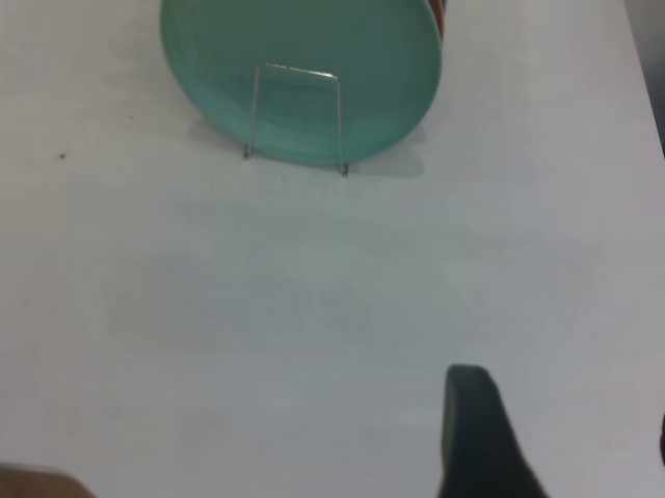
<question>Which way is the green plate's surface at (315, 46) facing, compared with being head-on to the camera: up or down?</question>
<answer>Down.</answer>
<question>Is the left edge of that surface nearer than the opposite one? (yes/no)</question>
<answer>No.</answer>
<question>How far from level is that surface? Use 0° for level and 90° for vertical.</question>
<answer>76 degrees.</answer>
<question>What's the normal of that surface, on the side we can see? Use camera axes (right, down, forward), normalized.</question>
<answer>x=-0.14, y=0.70, z=-0.70</answer>
